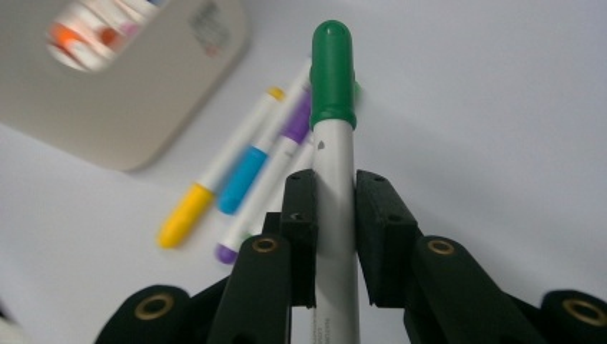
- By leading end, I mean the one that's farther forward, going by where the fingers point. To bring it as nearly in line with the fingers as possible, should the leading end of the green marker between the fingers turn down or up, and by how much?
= Turn it 54° down
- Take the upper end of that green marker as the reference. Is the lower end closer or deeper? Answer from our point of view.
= Closer
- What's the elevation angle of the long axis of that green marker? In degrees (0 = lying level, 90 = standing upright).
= 3°
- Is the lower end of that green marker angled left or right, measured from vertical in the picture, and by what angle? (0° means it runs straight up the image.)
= 0°
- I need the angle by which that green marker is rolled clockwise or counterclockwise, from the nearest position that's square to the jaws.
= 2° clockwise
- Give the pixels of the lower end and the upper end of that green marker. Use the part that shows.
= (335, 342) and (335, 20)
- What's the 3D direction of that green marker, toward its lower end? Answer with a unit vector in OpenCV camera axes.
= [-0.03, 0.95, -0.31]
